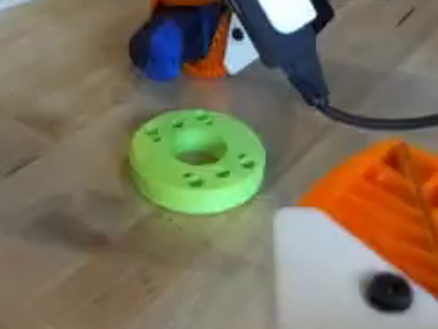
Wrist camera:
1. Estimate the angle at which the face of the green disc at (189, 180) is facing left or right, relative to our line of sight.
right by 2 deg
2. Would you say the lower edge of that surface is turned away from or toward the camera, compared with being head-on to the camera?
toward the camera
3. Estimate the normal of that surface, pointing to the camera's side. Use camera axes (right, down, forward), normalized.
[0.05, -0.77, -0.63]
